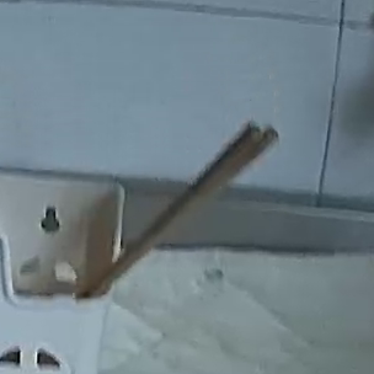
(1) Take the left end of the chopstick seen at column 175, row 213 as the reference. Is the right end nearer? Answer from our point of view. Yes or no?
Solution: yes
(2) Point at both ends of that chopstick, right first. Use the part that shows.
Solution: column 269, row 123 and column 79, row 301
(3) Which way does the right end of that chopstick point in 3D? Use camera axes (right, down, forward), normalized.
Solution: x=0.60, y=-0.57, z=-0.57
